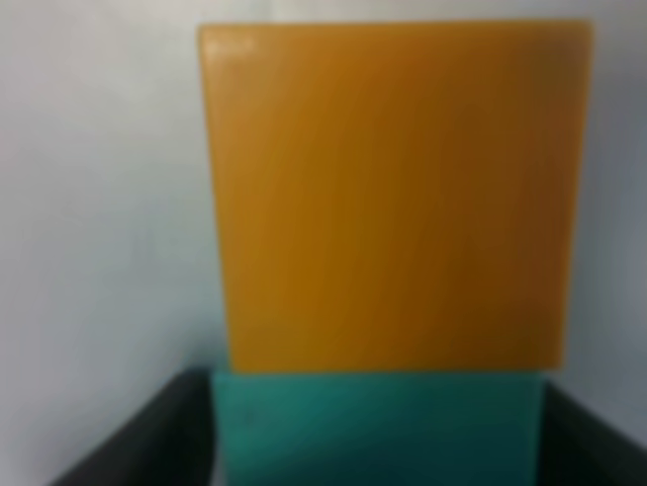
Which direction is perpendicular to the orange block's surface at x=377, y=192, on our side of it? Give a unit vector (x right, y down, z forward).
[-0.02, 0.36, -0.93]
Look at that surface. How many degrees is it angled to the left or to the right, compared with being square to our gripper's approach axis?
Left by 3 degrees
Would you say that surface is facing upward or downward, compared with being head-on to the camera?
Down
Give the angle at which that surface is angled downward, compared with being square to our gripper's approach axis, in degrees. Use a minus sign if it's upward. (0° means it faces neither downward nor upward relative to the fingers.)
-1
